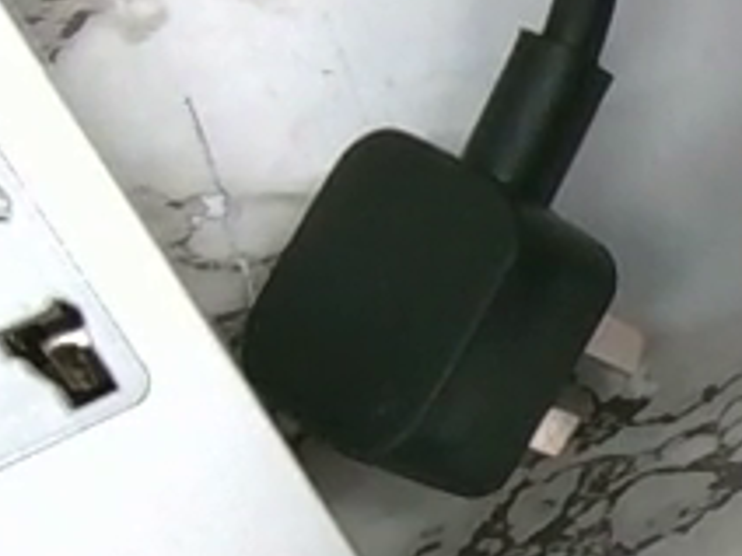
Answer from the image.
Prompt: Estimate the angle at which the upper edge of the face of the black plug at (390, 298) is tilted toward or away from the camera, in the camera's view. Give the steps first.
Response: Normal (right, down, forward): (-0.49, -0.27, -0.83)
Result: away by 17 degrees

